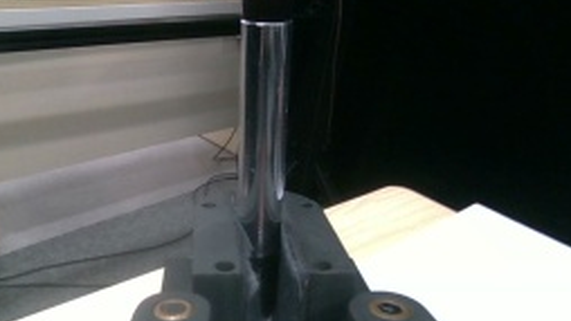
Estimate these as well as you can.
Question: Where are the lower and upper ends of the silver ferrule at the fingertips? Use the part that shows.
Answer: (260,256) and (267,20)

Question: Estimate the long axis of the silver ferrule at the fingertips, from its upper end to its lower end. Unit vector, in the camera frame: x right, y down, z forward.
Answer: x=-0.04, y=0.97, z=0.25

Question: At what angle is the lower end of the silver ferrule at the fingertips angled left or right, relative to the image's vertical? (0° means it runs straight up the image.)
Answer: 2 deg left

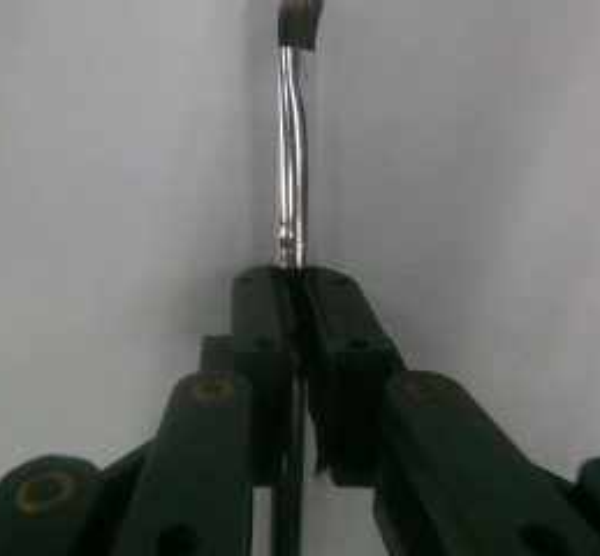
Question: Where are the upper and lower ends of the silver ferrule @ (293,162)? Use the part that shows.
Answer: (297,47) and (290,267)

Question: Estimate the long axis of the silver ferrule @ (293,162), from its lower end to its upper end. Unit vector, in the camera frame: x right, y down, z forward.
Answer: x=0.03, y=-0.98, z=-0.21

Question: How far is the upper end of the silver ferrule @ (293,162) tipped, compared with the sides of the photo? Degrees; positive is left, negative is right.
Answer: -2

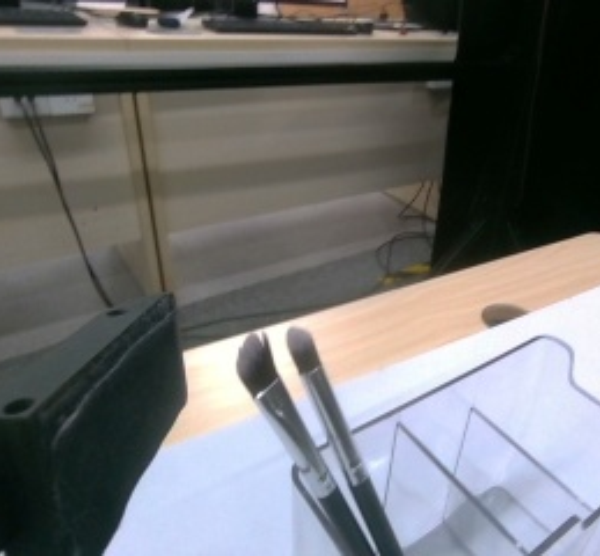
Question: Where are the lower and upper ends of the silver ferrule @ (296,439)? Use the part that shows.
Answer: (327,494) and (267,386)

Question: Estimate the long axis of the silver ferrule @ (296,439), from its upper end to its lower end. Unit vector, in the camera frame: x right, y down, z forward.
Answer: x=0.42, y=0.87, z=0.24

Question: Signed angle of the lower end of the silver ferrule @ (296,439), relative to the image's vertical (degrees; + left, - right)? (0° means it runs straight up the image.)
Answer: -29

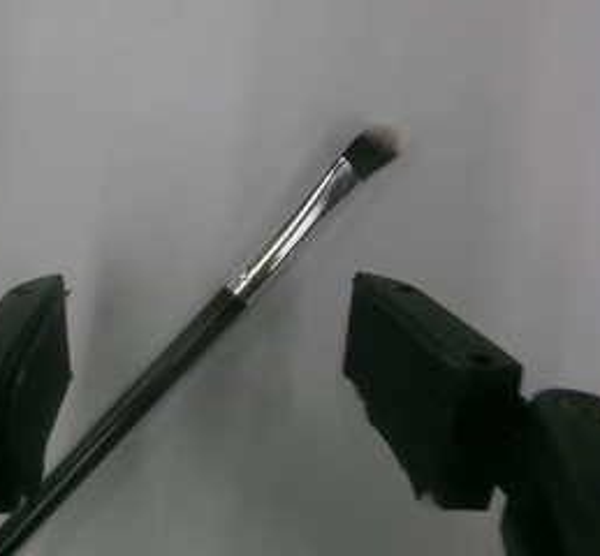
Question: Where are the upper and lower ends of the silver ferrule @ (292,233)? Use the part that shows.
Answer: (352,165) and (237,297)

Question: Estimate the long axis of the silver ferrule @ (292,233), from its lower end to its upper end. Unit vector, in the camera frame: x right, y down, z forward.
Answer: x=0.64, y=-0.75, z=0.14

